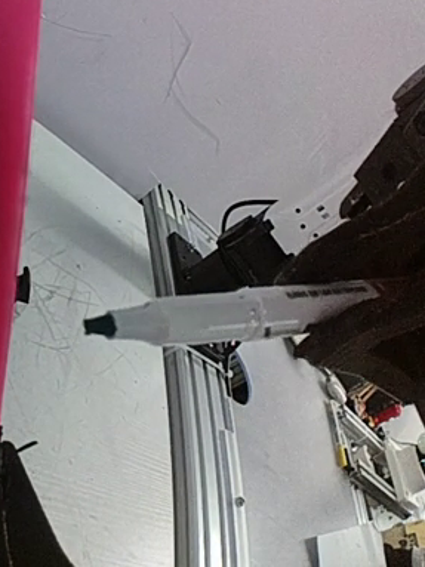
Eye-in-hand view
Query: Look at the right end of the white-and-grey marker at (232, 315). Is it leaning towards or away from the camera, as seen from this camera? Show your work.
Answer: Ends: right (379, 291); left (85, 331)
Axis, left to right (right, down, forward): (0.79, -0.05, 0.62)
Result: away
